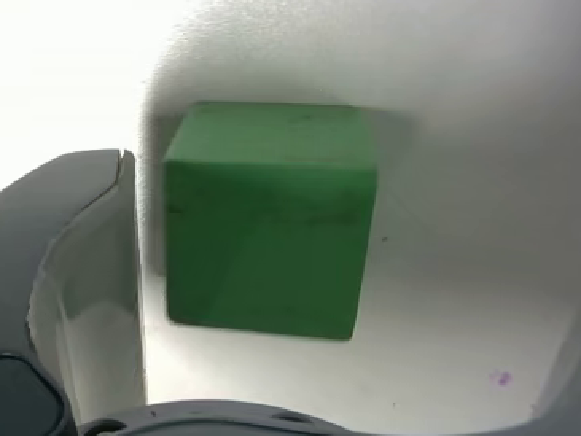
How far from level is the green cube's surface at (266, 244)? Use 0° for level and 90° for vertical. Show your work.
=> Normal (right, down, forward): [0.01, 0.37, -0.93]
Up: [0.00, 0.46, -0.89]
Result: 6 degrees.
